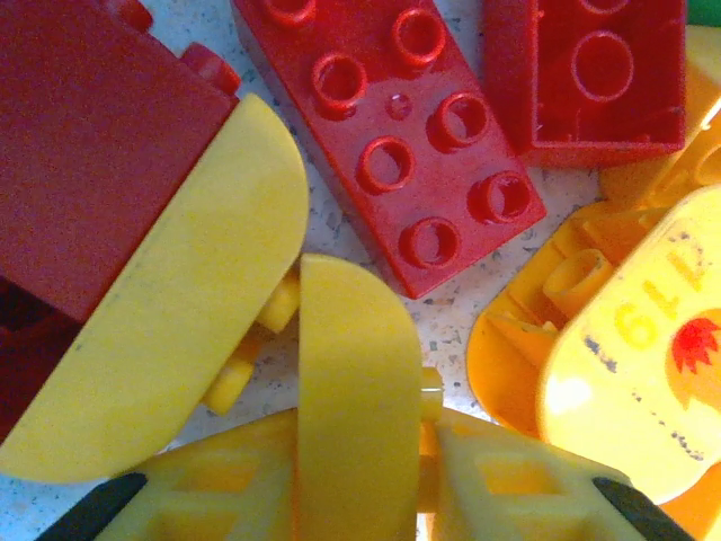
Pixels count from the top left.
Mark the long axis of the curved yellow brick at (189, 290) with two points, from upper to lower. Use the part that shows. (293, 124) and (62, 494)
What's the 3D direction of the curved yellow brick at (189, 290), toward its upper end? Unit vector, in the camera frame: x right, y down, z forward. (0.52, -0.85, 0.04)
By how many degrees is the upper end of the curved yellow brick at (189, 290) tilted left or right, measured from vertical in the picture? right by 32°
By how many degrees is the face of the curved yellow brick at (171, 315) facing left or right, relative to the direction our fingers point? right by 11°
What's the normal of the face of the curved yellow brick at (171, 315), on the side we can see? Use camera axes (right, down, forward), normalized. (0.16, 0.05, -0.99)
